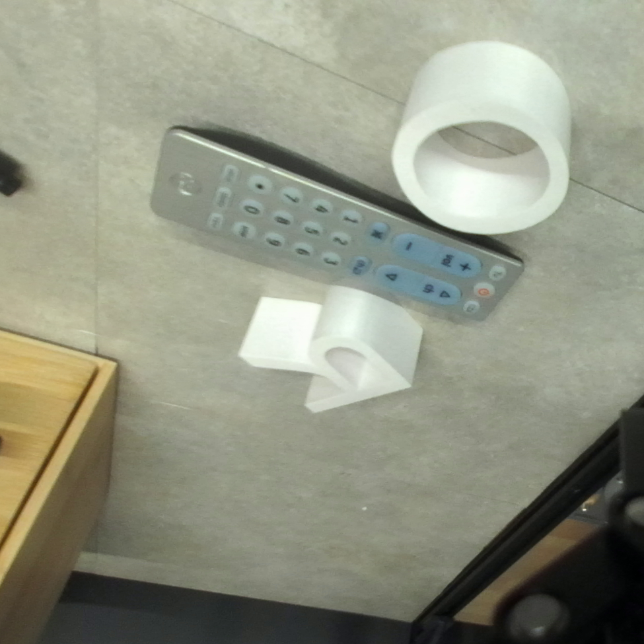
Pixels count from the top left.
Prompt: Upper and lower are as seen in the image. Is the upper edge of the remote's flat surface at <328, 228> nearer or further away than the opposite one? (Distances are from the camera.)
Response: Nearer

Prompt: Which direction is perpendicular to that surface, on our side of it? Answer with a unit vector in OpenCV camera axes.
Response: [-0.15, 0.75, -0.64]

